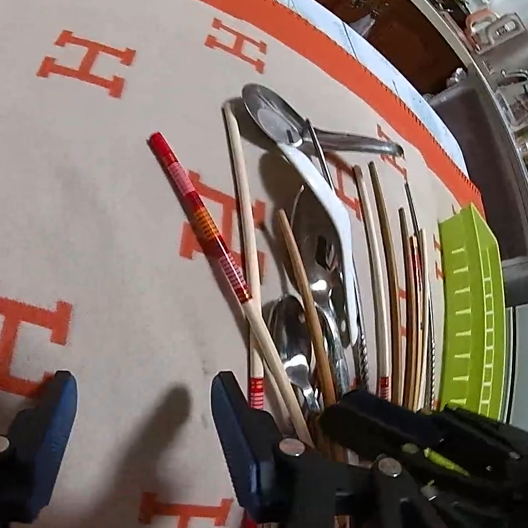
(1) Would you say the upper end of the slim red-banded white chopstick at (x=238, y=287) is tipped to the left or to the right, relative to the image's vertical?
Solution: to the left
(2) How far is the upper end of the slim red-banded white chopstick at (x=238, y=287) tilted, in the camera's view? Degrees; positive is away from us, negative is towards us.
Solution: -7
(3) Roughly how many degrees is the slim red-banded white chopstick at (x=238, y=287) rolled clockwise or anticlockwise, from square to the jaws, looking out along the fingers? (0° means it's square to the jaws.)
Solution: 29 degrees anticlockwise
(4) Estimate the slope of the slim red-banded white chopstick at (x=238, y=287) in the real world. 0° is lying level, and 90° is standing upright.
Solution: 2 degrees
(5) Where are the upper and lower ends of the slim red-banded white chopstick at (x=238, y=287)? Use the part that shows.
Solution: (x=152, y=134) and (x=308, y=446)
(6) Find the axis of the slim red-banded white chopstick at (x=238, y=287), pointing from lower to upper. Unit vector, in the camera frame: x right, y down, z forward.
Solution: x=-0.45, y=-0.89, z=-0.07
